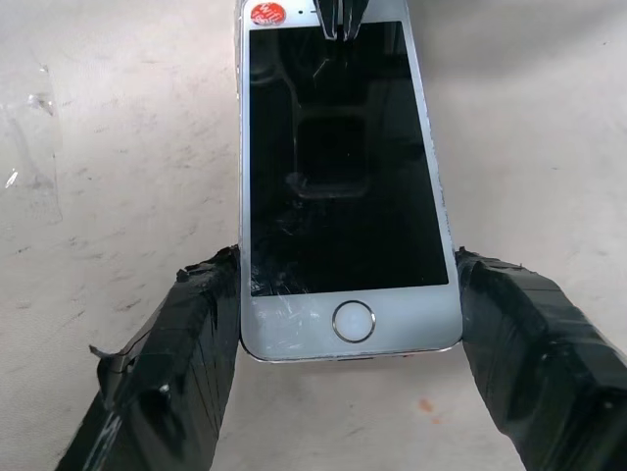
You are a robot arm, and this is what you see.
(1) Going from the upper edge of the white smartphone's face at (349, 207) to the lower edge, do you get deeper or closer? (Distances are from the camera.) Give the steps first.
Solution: Normal (right, down, forward): [-0.02, -0.31, -0.95]
Result: closer
